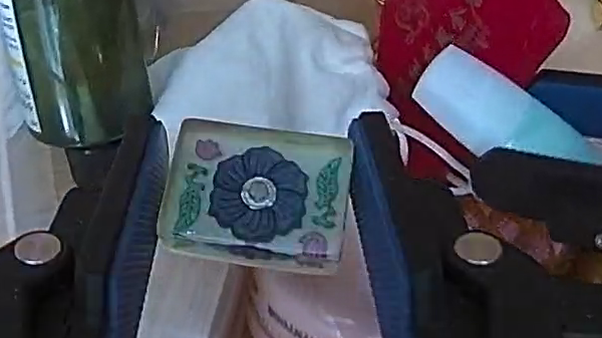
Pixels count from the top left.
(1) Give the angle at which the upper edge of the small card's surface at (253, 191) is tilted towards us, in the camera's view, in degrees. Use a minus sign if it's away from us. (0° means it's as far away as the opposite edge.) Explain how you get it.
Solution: Normal (right, down, forward): [0.07, -0.24, -0.97]
Result: -12
